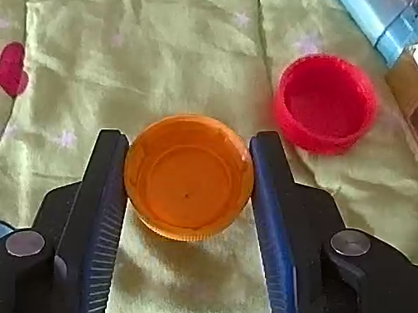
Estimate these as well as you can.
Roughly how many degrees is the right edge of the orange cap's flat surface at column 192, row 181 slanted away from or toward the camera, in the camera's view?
Away by 6°.
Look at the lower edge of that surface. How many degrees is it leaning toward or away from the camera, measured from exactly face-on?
Away by 3°.
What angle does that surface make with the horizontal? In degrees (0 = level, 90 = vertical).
24°.
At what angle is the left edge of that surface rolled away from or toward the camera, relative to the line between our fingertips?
Toward by 5°.
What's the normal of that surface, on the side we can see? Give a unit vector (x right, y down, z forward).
x=0.14, y=0.00, z=-0.99
